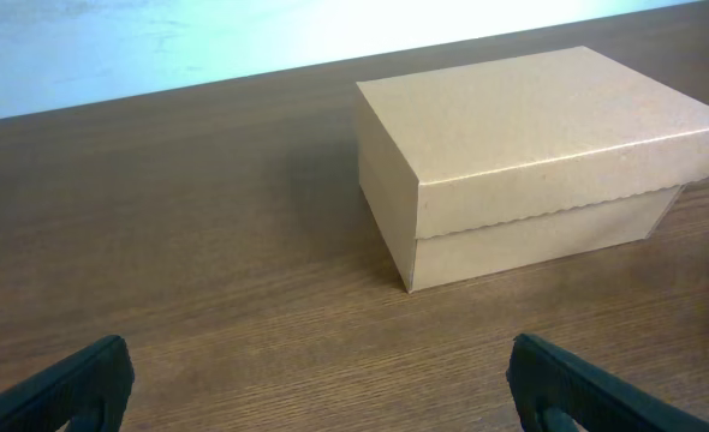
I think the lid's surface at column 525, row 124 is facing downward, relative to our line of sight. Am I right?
Nope

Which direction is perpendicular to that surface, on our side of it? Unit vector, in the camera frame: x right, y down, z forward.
x=-0.03, y=-0.73, z=-0.68

